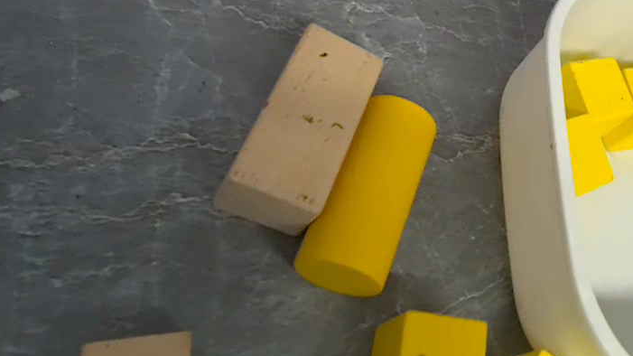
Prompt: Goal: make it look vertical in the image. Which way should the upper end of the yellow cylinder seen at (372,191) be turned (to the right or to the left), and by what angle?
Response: turn it 21° to the left

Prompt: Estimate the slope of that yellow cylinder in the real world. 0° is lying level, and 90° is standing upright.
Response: 1°

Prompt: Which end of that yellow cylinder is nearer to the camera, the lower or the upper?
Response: the lower end

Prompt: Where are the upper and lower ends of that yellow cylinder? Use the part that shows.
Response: (408,101) and (333,291)

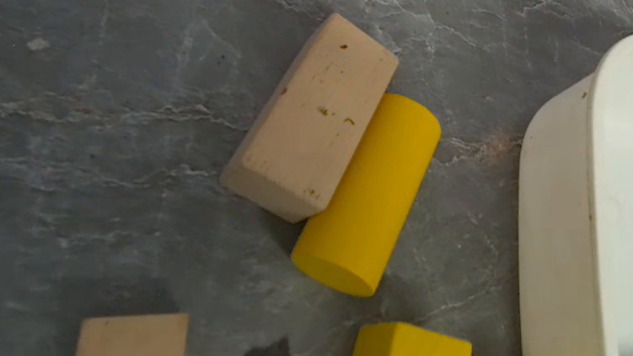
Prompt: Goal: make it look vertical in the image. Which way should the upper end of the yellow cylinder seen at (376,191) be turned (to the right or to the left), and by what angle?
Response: turn it 27° to the left

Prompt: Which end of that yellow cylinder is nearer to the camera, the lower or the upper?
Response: the lower end

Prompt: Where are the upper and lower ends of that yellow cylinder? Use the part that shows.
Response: (420,104) and (327,287)

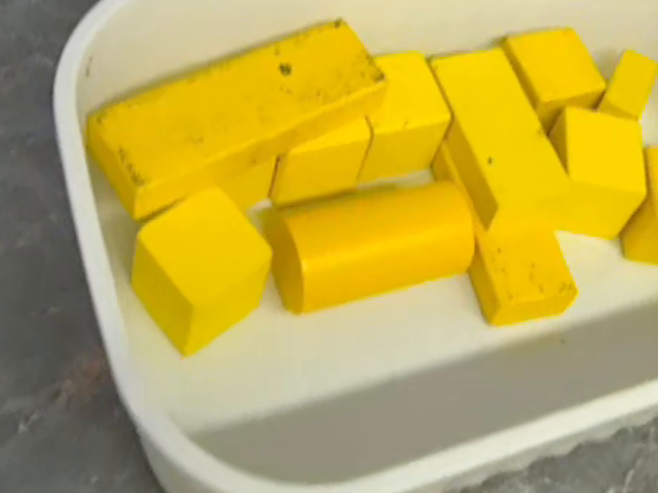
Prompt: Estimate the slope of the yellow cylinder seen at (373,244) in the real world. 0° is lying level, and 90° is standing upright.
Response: 2°

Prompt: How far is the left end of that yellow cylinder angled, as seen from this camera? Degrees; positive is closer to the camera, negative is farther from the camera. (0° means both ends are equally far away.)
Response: 24

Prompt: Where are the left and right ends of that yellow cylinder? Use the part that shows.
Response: (272,265) and (473,222)

